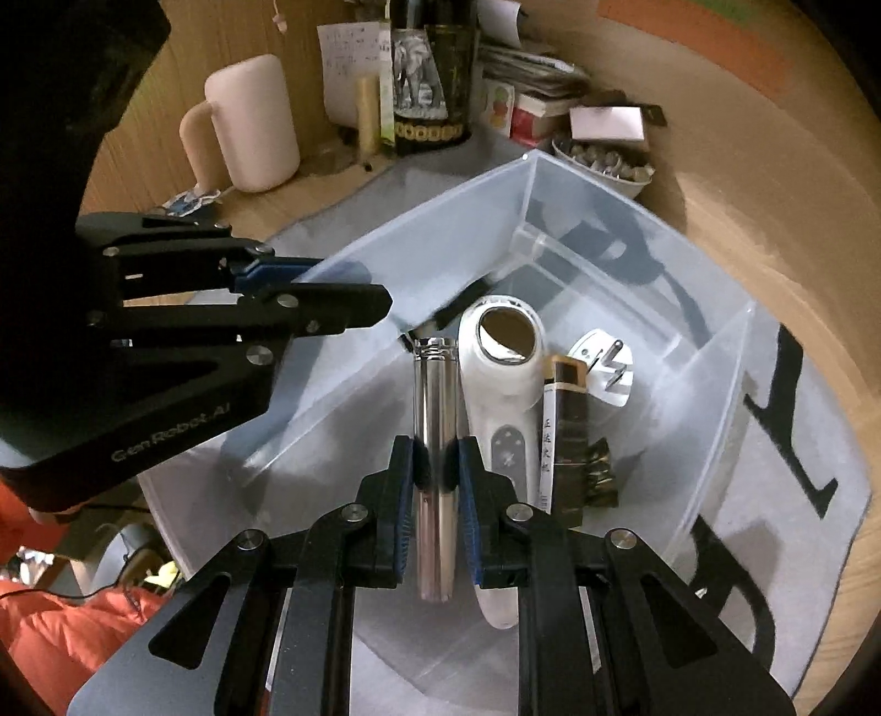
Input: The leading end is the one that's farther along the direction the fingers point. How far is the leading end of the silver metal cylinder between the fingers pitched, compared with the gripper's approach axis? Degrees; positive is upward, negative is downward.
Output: 68
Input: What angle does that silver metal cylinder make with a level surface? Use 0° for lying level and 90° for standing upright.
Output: 23°
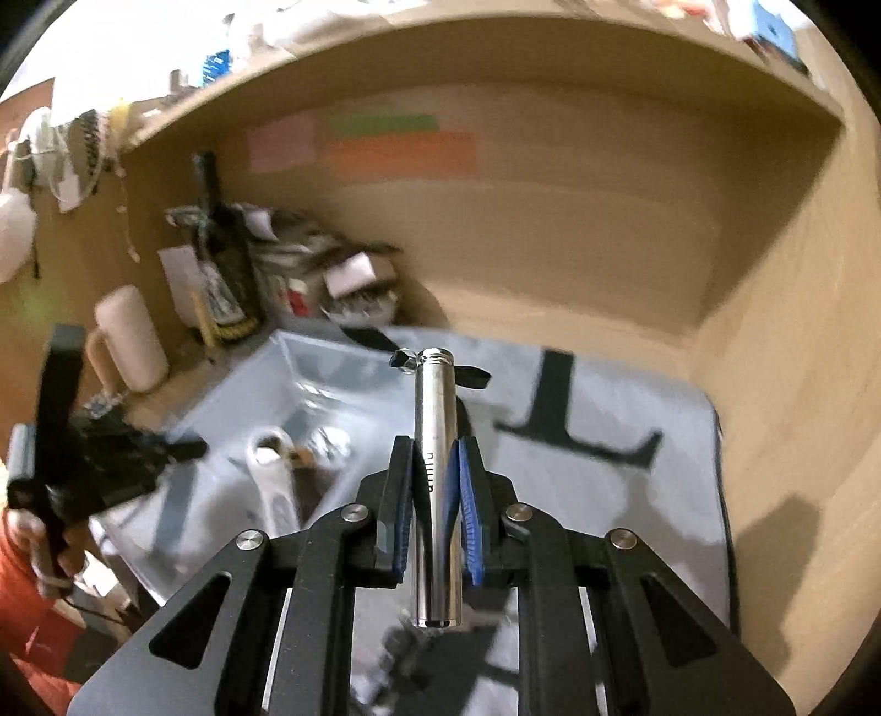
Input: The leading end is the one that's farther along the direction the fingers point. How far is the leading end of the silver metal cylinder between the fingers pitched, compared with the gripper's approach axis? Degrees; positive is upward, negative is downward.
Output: 42
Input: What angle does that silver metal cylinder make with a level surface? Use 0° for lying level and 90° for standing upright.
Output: 19°
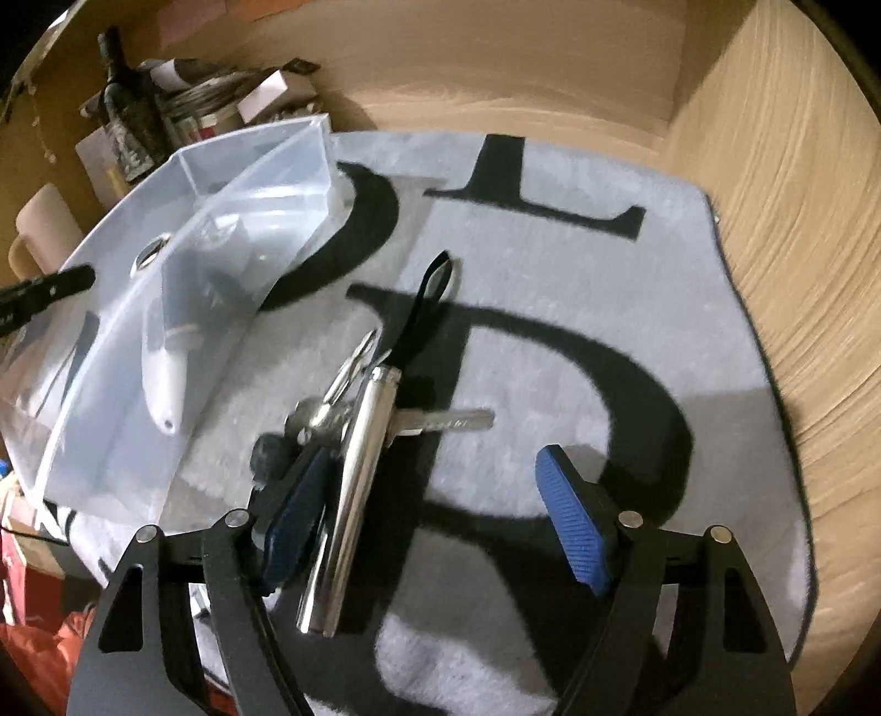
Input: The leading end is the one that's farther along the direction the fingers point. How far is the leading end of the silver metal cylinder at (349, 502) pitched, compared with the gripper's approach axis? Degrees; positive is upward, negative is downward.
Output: 44
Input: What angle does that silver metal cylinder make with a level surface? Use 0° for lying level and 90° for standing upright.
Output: 1°
